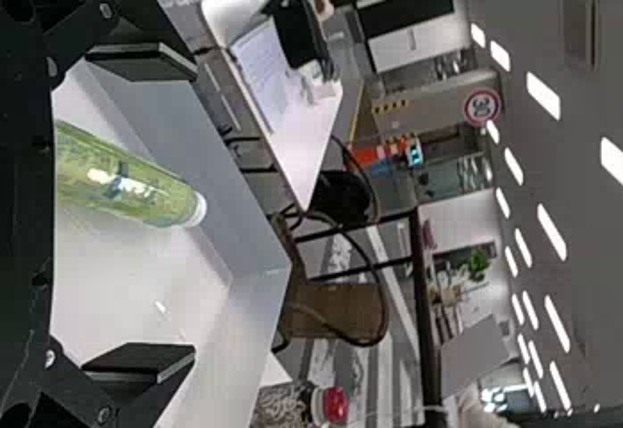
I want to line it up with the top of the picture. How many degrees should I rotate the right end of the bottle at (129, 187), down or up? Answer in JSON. {"turn": "up", "degrees": 23}
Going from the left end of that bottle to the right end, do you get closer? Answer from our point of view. No
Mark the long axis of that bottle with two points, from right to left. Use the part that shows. (203, 218) and (37, 148)
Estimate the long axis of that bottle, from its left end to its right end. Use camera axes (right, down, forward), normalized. x=0.36, y=0.27, z=0.89
